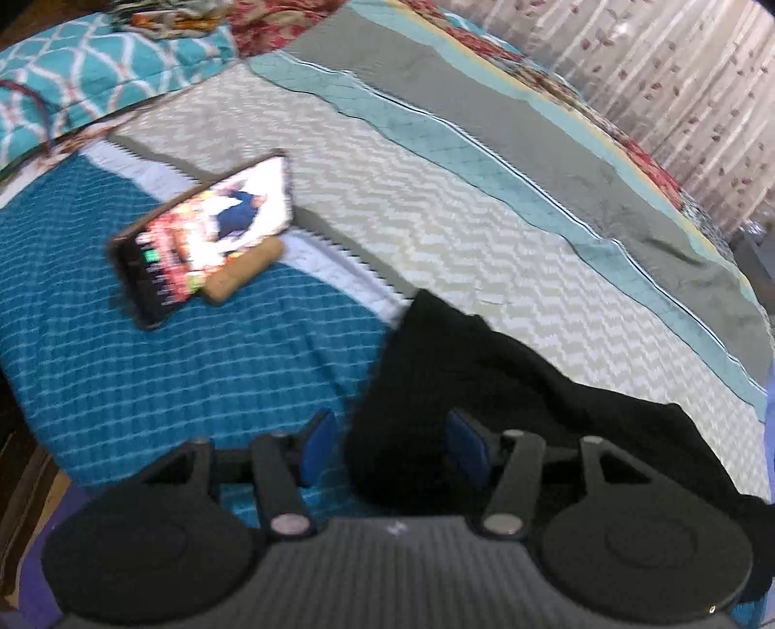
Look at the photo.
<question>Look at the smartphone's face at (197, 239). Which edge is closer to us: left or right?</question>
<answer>The left edge</answer>
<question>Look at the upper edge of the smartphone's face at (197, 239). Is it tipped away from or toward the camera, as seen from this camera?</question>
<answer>Toward the camera</answer>
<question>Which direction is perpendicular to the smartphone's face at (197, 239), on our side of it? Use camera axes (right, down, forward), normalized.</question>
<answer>[0.86, 0.36, -0.36]</answer>
